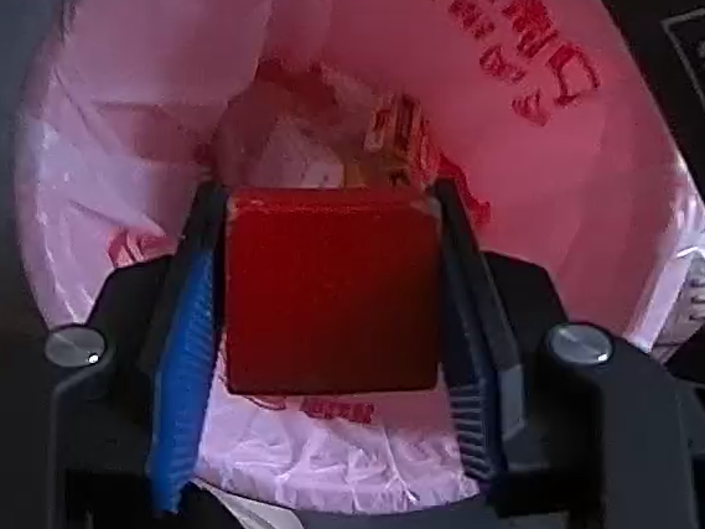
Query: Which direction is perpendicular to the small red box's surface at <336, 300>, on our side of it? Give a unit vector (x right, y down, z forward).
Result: x=0.07, y=0.24, z=-0.97
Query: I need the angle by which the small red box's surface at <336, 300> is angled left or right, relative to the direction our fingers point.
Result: 2° right
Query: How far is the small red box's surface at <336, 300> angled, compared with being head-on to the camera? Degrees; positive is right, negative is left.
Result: 3
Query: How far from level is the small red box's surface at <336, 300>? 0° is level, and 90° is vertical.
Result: 12°
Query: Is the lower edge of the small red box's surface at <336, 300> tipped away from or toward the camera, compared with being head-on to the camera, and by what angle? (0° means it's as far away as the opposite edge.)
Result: 16° away
